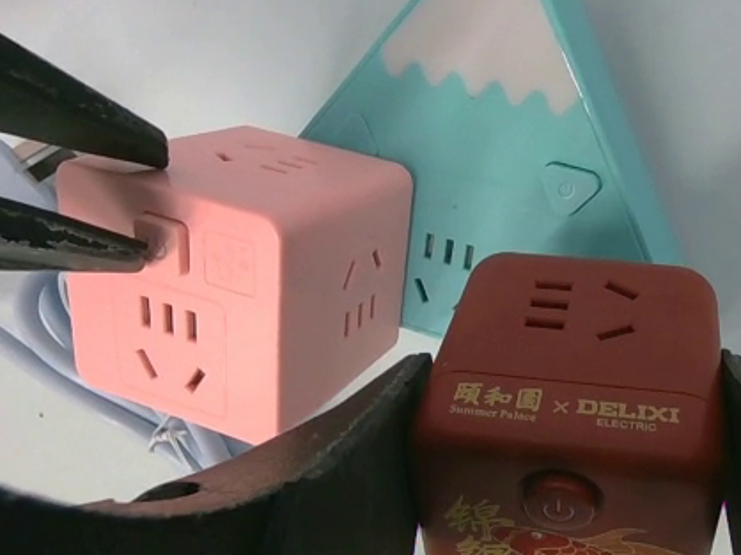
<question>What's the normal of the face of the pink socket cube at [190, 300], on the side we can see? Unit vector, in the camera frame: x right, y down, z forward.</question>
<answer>x=-0.47, y=0.30, z=-0.83</answer>
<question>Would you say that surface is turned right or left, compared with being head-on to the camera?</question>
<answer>left</answer>
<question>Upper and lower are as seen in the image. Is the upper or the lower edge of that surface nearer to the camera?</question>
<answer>the upper edge</answer>
